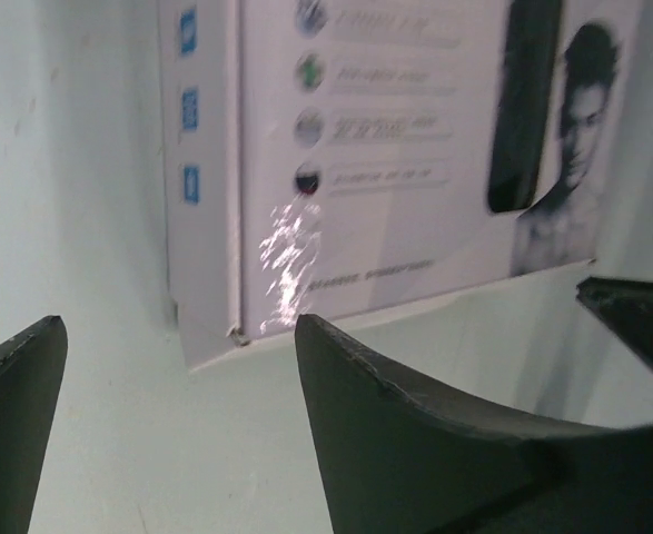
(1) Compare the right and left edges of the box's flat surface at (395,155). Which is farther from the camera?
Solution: the right edge
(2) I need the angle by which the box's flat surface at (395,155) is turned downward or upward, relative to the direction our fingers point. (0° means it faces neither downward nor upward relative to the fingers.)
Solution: upward by 35°
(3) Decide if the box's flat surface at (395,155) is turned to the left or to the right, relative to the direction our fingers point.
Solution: to the right
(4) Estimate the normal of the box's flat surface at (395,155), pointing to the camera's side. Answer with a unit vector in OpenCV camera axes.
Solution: x=0.66, y=0.22, z=-0.72
